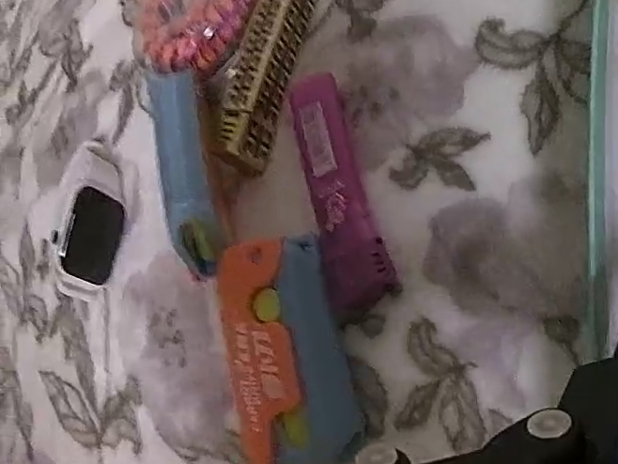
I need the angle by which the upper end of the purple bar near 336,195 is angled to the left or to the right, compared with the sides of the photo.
Left by 14 degrees.

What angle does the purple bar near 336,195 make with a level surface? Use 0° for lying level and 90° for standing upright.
1 degree.

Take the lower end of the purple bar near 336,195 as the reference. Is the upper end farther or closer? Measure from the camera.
Farther.

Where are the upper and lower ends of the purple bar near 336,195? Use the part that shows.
312,74 and 371,312

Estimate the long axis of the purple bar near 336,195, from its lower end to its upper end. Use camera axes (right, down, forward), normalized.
x=-0.23, y=-0.90, z=0.38

